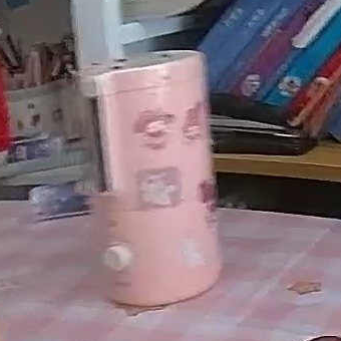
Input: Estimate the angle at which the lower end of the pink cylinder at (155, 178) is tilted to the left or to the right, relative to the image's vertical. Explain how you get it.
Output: Ends: lower (163, 306); upper (152, 52)
Result: 2 degrees right
